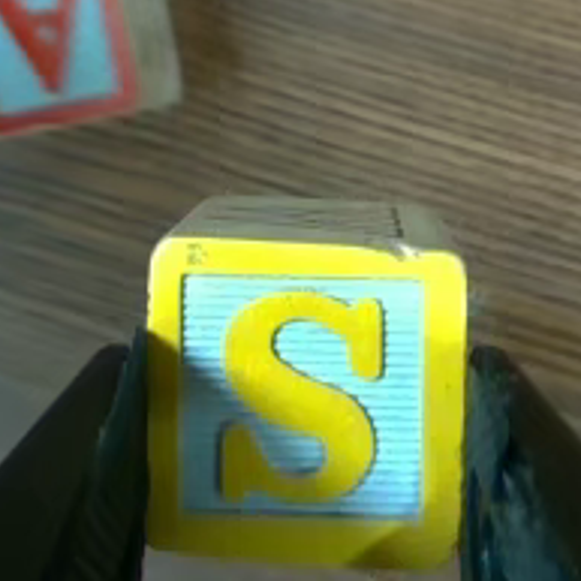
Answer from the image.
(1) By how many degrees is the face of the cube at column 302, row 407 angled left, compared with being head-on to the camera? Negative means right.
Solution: 4
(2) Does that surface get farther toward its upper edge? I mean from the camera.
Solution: no
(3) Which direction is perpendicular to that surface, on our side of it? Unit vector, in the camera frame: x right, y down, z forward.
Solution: x=-0.08, y=0.24, z=-0.97
